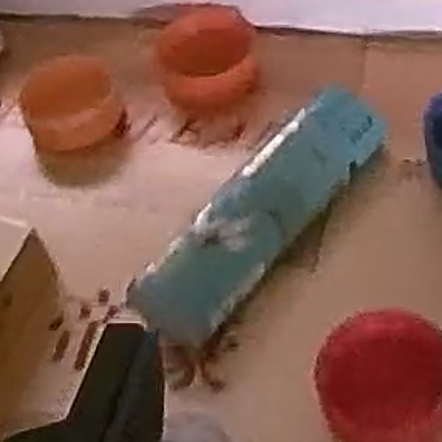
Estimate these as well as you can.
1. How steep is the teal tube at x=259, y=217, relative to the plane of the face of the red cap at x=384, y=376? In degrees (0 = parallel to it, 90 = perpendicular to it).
12°
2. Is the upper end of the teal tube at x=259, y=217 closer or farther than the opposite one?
Farther
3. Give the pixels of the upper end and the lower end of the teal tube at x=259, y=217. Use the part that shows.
x=361, y=97 and x=157, y=337
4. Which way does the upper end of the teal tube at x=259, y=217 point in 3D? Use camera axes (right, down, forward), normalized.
[0.59, -0.68, 0.44]
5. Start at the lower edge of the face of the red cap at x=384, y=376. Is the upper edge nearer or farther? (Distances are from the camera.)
Farther
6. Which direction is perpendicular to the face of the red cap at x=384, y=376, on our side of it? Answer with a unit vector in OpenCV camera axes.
[-0.21, -0.45, -0.87]
